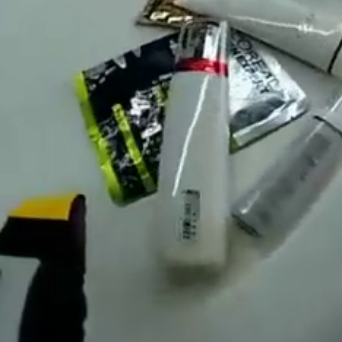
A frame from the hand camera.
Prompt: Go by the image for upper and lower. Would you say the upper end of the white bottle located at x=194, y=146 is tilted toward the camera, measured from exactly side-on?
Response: No

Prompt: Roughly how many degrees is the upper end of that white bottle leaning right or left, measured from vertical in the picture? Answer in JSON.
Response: {"direction": "right", "degrees": 4}

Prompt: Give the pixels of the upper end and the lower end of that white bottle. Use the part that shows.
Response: x=205, y=20 and x=189, y=270

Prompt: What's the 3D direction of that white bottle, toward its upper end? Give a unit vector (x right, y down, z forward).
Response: (0.10, -0.96, 0.27)

